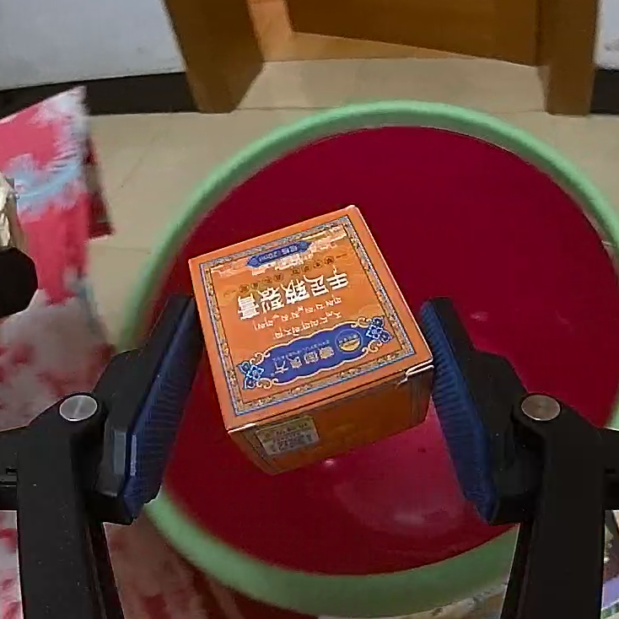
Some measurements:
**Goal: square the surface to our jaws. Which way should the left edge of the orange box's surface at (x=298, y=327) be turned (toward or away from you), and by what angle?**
turn it toward me by 8°

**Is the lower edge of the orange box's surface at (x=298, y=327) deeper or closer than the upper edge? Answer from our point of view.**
closer

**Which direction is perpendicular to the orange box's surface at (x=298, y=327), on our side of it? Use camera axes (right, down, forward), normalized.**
x=-0.14, y=-0.49, z=-0.86

